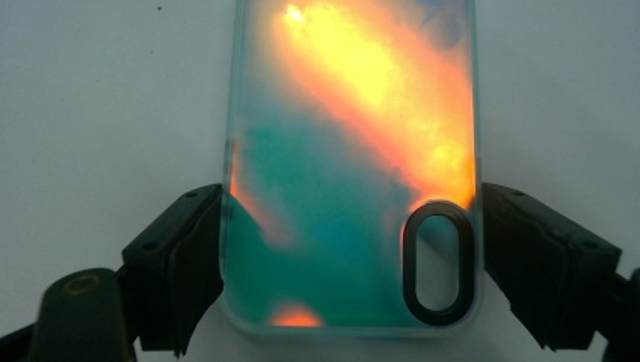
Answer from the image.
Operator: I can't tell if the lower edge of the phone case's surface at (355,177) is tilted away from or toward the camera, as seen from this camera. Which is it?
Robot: Toward.
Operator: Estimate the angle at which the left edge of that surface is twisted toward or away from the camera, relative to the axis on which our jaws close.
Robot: 0 deg.
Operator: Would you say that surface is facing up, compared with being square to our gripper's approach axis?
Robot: Yes.
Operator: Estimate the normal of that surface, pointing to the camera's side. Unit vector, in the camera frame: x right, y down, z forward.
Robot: [0.00, -0.13, -0.99]
